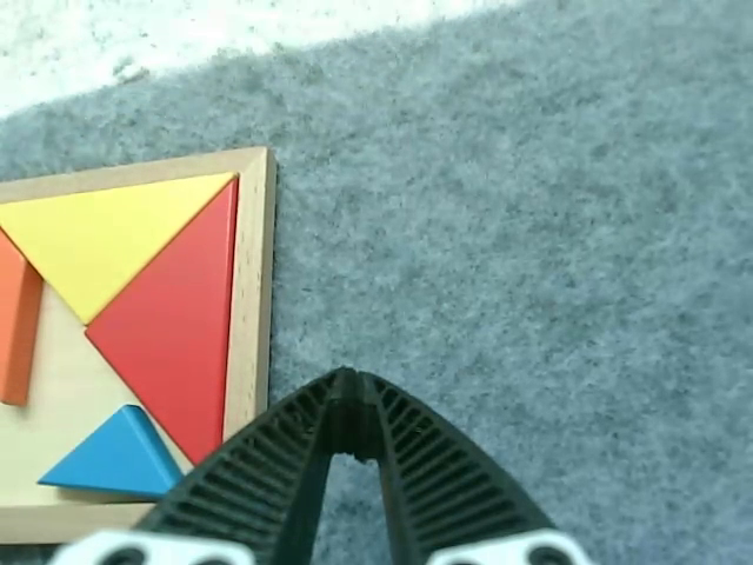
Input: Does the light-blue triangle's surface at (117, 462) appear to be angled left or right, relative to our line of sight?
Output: Left.
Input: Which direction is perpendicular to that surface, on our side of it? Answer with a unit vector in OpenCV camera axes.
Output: (-0.20, -0.29, -0.94)
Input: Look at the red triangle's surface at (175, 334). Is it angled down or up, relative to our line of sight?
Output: Up.
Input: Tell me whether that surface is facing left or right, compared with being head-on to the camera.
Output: Left.
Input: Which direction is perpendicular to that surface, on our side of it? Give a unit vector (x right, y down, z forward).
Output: (-0.20, -0.30, -0.93)
